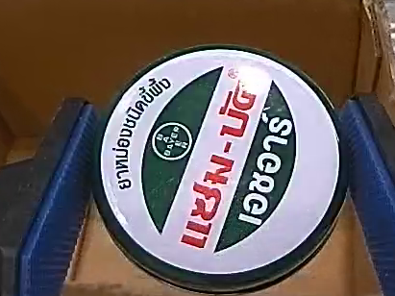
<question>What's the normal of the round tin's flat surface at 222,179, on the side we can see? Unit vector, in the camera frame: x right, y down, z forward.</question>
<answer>(-0.06, -0.28, -0.96)</answer>
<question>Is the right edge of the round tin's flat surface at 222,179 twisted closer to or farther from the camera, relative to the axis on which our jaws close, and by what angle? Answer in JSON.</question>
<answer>{"direction": "closer", "degrees": 2}</answer>
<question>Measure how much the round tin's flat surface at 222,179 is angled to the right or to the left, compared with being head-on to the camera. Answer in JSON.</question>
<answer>{"direction": "left", "degrees": 1}</answer>
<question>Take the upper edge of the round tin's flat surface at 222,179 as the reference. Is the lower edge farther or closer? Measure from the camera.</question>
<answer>Closer.</answer>
